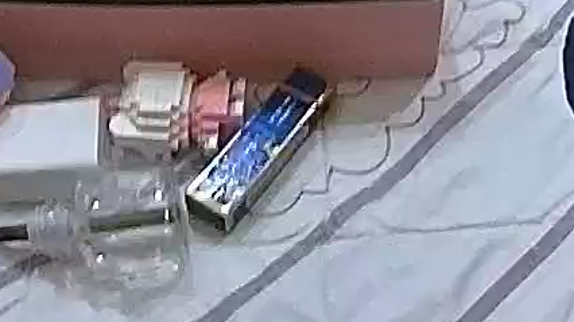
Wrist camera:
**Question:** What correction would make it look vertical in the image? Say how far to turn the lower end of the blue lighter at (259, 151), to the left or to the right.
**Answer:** Turn it to the right by 39°

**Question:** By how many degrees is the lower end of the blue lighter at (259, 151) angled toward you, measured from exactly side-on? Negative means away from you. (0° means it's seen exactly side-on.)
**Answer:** 26

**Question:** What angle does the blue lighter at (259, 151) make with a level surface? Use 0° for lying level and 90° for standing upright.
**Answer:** 2°

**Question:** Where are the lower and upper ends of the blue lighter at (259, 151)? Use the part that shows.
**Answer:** (199, 224) and (318, 76)

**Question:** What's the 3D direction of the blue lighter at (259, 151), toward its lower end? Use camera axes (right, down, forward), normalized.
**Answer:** x=-0.53, y=0.72, z=-0.45

